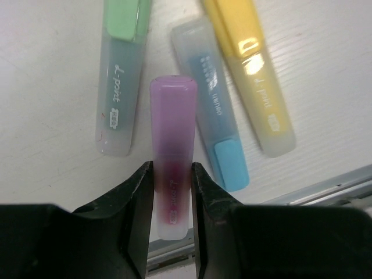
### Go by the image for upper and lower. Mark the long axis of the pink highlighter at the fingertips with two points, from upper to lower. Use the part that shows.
(173, 75) and (172, 239)

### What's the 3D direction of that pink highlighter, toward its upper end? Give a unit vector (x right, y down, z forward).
x=0.03, y=-0.89, z=-0.45

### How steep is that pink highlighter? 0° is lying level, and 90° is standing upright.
2°.

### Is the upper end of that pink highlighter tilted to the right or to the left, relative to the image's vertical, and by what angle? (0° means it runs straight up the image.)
0°.

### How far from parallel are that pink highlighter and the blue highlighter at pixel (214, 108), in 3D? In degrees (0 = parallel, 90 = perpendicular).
19°.

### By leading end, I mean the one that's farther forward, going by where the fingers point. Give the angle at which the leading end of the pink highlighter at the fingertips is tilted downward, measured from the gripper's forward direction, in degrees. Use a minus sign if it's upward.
-66

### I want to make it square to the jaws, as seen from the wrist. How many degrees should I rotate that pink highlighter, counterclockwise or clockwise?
Turn it CCW by 1°.

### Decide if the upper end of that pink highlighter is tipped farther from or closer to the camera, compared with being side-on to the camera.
Closer.

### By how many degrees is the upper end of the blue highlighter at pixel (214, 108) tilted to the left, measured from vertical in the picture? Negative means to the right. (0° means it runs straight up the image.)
15

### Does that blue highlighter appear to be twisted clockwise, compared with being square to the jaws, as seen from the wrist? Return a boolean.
False

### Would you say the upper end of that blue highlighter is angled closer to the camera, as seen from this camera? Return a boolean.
True

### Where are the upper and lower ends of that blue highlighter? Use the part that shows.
(191, 21) and (235, 190)

